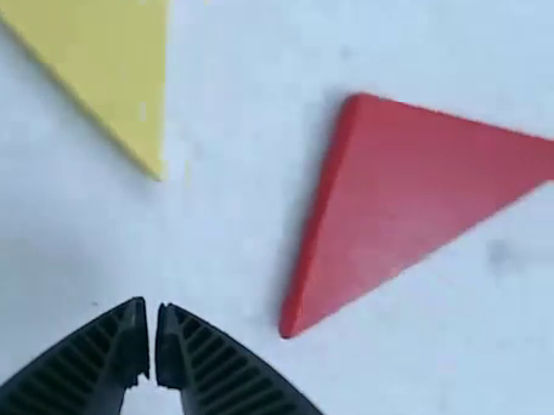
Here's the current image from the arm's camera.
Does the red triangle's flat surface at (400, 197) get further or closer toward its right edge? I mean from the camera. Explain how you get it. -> Normal (right, down, forward): x=0.26, y=0.08, z=-0.96
Result: further
